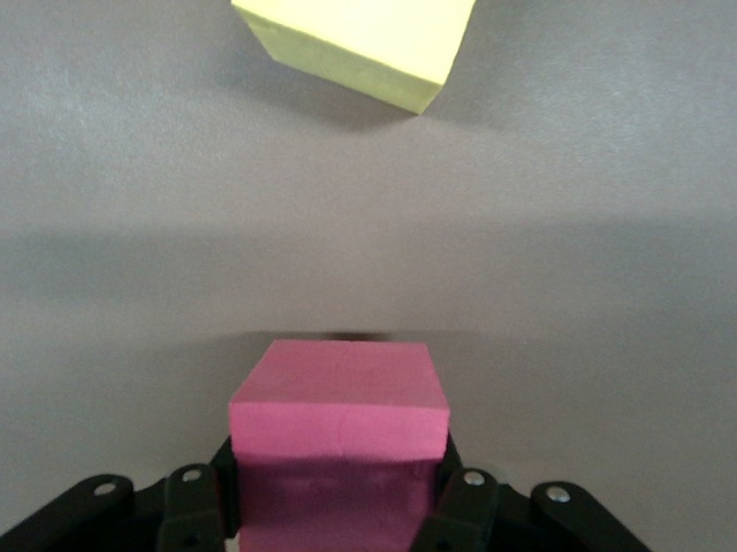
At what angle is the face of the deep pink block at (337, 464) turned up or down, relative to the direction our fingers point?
down by 5 degrees
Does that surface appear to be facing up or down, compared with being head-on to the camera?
down
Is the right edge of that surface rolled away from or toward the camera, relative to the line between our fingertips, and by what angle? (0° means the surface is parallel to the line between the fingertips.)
toward by 1 degree
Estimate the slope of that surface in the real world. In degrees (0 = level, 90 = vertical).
3 degrees
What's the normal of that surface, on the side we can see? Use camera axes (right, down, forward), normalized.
x=-0.03, y=0.17, z=-0.99
